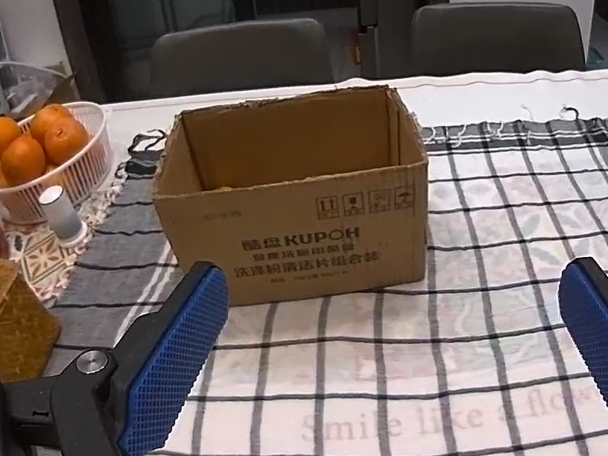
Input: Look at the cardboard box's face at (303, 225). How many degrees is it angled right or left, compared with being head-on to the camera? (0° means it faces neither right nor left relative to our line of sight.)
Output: Right by 3°
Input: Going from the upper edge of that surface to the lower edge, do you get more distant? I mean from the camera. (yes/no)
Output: Yes
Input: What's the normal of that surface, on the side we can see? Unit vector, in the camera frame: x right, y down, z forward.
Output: (0.04, 0.69, -0.73)
